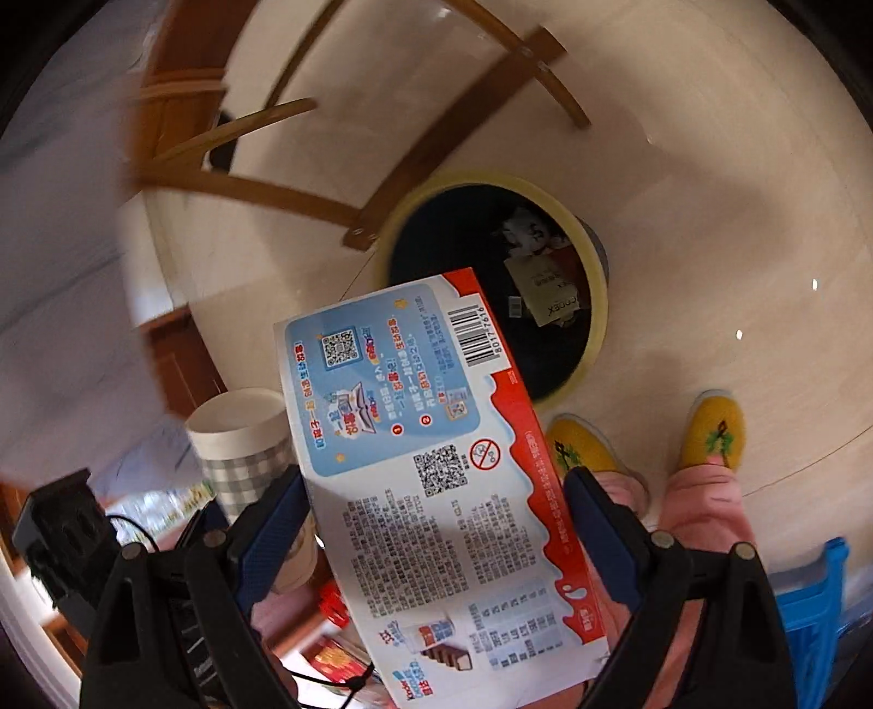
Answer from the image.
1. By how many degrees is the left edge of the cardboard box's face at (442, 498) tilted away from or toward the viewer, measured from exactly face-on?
Toward by 2°
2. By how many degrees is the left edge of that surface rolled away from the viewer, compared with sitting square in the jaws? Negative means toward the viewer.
-1
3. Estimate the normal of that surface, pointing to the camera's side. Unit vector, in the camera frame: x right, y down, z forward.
[0.01, -0.38, -0.92]
